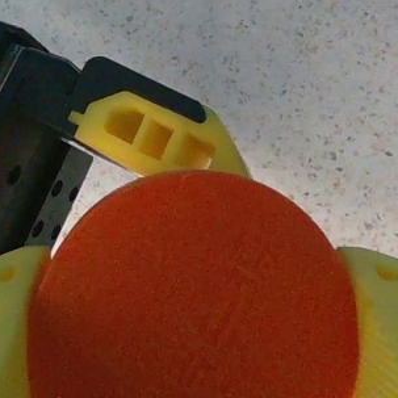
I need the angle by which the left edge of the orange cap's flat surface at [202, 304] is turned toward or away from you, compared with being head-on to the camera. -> toward me by 5 deg
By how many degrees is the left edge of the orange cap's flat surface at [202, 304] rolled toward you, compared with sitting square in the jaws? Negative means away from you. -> 5
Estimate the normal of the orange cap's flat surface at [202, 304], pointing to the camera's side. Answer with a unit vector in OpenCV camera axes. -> (0.08, -0.18, -0.98)
